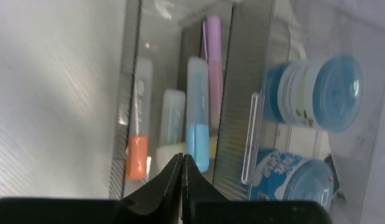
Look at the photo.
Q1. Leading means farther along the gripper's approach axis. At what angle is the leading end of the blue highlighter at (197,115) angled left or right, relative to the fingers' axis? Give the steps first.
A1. Ends: upper (196,56); lower (198,172)
Axis, lower to upper (right, down, forward): [0.00, -0.94, 0.34]
Fingers: [0.01, -0.72, 0.70]
Result: 1 degree left

